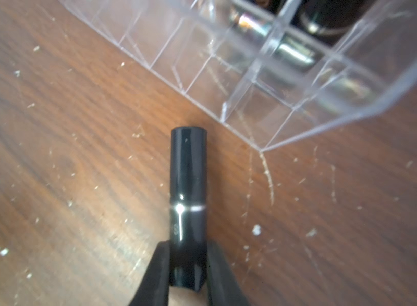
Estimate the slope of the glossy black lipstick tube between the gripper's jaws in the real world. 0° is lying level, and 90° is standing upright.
3°.

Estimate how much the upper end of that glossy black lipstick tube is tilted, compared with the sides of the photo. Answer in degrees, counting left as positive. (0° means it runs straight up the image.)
0

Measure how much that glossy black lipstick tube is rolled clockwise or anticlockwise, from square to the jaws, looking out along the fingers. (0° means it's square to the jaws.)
1° clockwise.

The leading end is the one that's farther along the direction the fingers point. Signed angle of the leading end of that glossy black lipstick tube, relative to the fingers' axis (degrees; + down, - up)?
-54

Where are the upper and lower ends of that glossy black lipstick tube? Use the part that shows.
(x=189, y=127) and (x=188, y=290)

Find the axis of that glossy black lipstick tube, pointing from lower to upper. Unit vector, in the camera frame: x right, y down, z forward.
x=-0.01, y=-0.99, z=0.17

